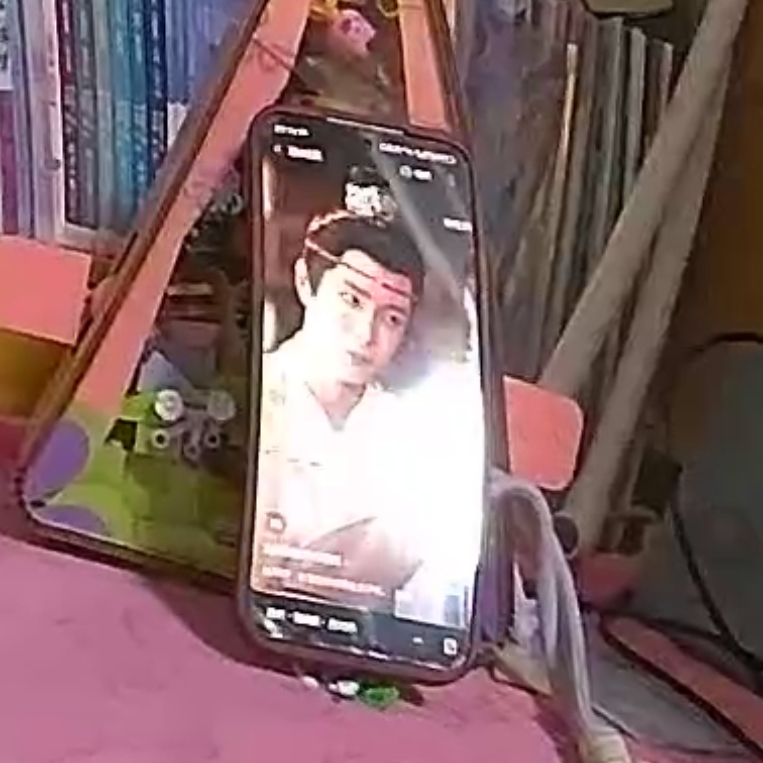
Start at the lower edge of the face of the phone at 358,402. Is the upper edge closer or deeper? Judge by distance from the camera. deeper
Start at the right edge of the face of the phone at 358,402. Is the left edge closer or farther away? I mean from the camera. closer
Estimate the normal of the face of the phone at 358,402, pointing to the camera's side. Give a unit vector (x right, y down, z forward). [0.29, -0.32, -0.90]
